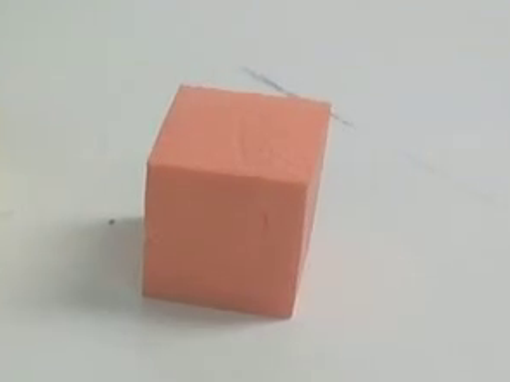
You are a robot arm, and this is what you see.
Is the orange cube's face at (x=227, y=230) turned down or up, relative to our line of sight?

Down.

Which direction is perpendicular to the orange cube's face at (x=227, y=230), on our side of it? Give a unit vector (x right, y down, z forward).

(-0.14, 0.55, -0.82)

